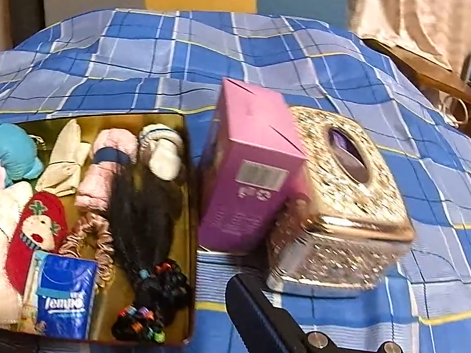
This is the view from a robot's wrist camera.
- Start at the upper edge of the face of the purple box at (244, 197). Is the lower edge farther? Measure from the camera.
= Yes.
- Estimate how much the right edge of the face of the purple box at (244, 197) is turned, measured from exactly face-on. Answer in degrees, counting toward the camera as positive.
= -2
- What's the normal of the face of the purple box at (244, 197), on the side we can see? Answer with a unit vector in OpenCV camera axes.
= (0.01, 0.66, -0.75)
